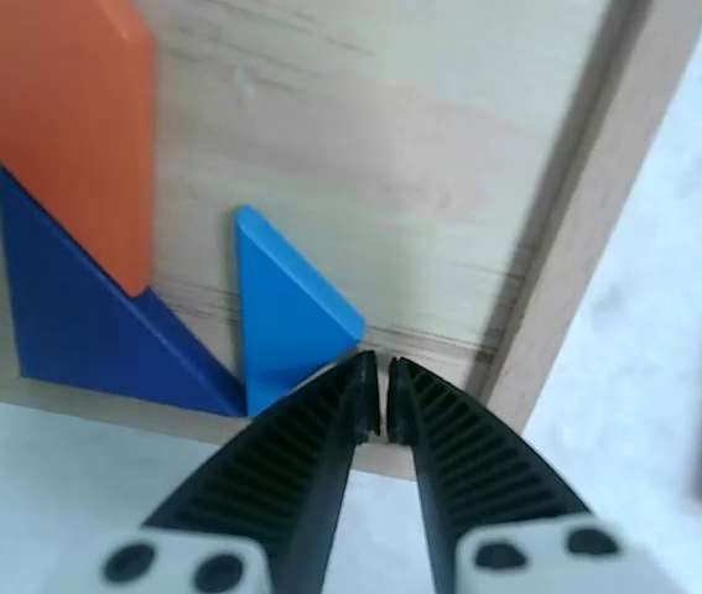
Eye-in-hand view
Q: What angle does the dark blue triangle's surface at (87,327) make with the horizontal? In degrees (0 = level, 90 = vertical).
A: 3°
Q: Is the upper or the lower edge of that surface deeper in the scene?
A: lower
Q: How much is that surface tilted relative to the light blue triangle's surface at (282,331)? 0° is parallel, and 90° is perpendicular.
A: 4°
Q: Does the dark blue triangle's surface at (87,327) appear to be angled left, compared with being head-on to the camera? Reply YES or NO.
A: YES
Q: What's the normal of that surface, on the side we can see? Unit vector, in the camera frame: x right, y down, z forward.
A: [-0.17, 0.44, -0.88]
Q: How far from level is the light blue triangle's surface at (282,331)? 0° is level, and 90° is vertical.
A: 1°
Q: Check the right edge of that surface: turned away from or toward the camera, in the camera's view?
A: toward
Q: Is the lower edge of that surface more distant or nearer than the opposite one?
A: more distant
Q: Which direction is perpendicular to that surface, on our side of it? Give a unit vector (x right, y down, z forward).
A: [-0.13, 0.49, -0.86]
